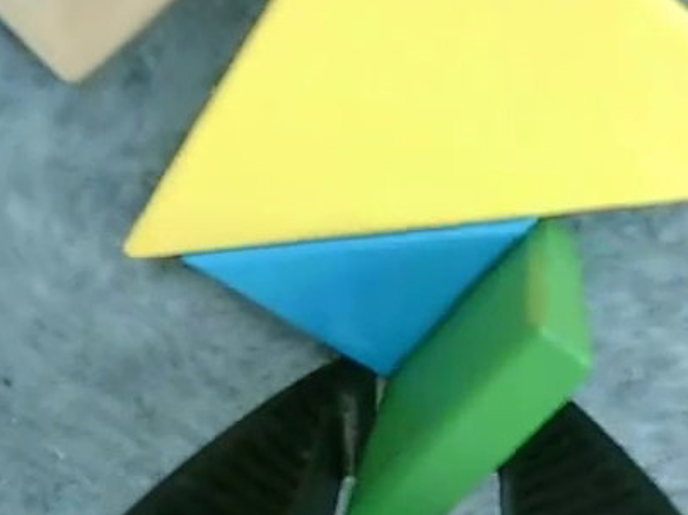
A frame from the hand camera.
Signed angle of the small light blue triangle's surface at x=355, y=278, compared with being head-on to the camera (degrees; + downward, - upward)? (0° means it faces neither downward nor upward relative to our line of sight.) 35
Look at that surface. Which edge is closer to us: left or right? Right.
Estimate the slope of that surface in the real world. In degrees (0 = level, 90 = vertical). 4°.
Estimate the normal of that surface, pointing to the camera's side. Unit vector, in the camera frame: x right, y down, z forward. x=-0.18, y=0.54, z=-0.82
